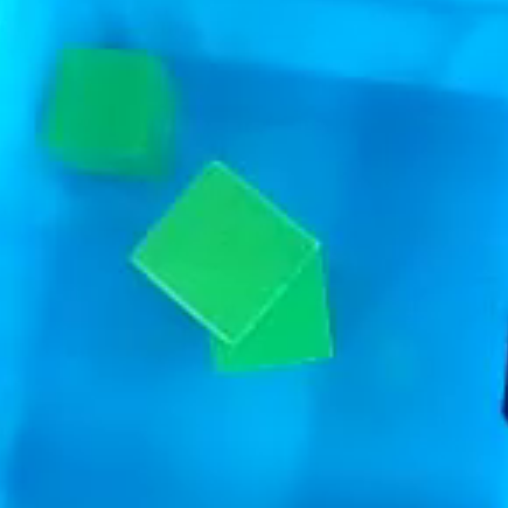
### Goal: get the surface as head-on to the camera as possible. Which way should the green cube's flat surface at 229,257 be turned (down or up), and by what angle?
turn it down by 7°

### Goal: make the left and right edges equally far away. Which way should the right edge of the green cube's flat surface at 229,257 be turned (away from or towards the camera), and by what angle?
turn it away from the camera by 5°

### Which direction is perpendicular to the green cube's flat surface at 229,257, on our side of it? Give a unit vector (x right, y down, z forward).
x=-0.06, y=-0.13, z=-0.99

